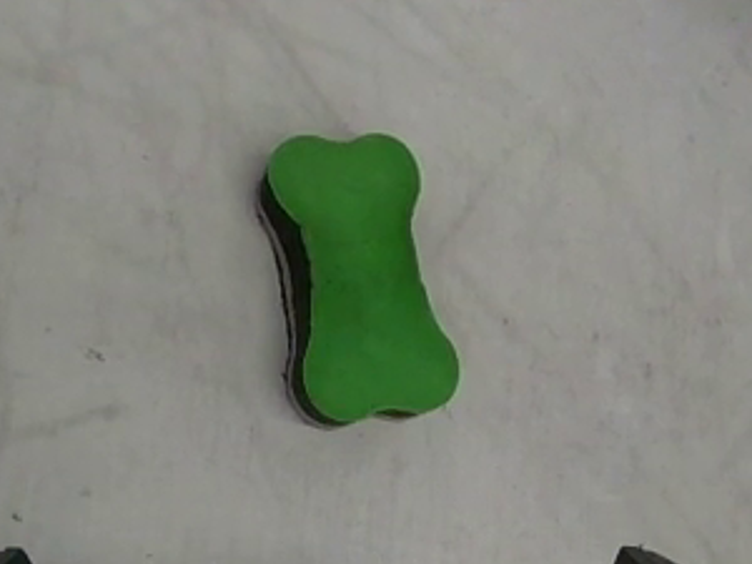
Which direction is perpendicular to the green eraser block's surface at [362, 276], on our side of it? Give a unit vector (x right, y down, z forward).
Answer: (0.30, -0.32, -0.90)
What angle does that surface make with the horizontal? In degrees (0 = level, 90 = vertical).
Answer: 1 degree
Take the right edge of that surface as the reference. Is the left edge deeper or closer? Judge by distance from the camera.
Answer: closer
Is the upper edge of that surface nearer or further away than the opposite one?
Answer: further away
